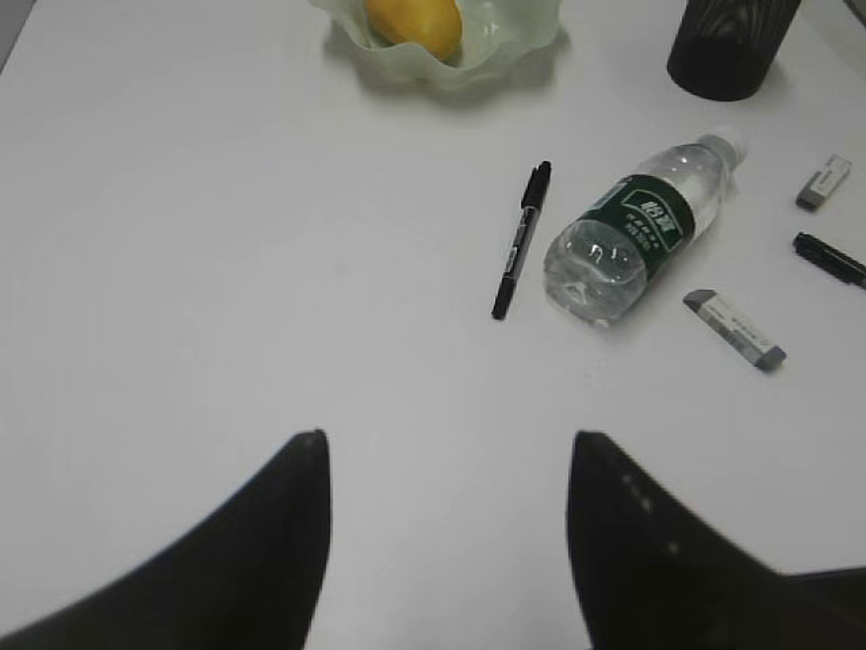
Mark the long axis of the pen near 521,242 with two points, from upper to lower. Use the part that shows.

545,161 and 497,320

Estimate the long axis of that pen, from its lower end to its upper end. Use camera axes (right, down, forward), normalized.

x=0.29, y=-0.80, z=0.52

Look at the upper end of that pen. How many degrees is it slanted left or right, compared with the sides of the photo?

17° right

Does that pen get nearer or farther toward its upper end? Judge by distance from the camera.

Farther

